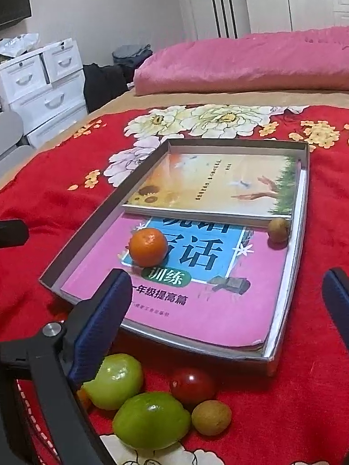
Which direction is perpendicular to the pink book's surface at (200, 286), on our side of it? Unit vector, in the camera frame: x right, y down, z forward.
x=-0.24, y=-0.72, z=-0.65

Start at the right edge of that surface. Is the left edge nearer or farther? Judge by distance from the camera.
Farther.

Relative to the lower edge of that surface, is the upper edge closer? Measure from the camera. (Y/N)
N

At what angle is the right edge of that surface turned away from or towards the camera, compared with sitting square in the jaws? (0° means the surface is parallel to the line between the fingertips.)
Towards by 7°.

